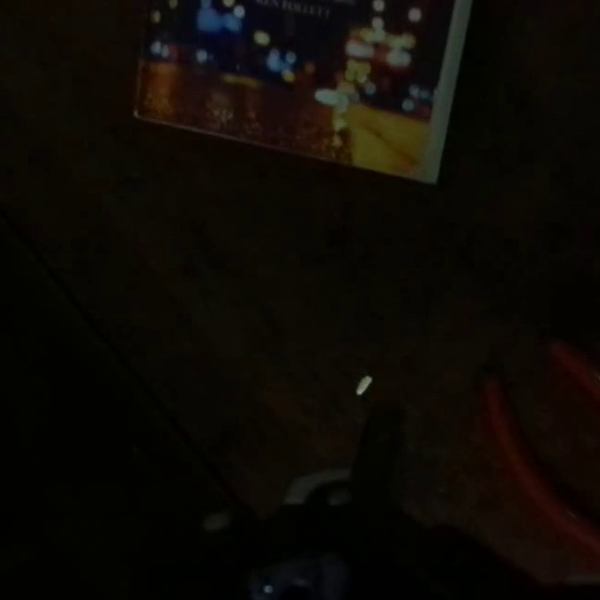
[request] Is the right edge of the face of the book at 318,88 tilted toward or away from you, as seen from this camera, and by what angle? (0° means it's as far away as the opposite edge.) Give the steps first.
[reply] Normal (right, down, forward): x=-0.39, y=0.11, z=-0.91
Result: toward by 22 deg
